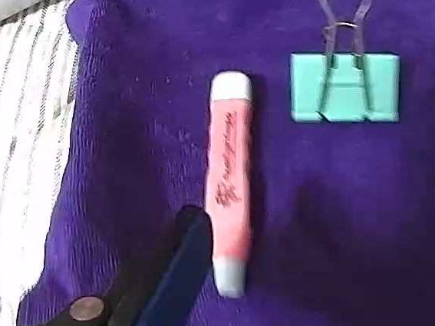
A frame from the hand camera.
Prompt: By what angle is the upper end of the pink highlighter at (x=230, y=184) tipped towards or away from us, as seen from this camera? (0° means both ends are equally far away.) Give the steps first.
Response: Ends: upper (x=234, y=71); lower (x=230, y=297)
Axis, lower to upper (right, down, forward): [0.04, -0.92, 0.39]
Result: Away by 22°.

